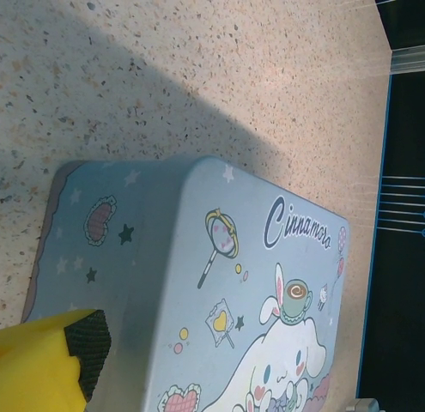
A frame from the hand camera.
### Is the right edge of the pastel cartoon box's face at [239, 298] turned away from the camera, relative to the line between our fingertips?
Yes.

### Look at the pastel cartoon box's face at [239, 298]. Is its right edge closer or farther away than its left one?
Farther away.

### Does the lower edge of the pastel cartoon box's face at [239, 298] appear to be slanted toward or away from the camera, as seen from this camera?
Away.

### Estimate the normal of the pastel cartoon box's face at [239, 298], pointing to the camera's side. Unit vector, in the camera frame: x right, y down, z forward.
x=0.77, y=0.09, z=-0.64

